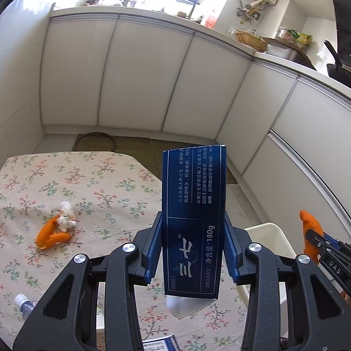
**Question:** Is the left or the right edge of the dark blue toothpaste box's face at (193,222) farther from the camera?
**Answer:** the left edge

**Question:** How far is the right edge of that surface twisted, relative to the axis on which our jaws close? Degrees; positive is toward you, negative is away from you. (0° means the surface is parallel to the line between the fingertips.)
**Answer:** 10

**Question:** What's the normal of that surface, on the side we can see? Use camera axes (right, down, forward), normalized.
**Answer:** (-0.26, -0.07, -0.96)

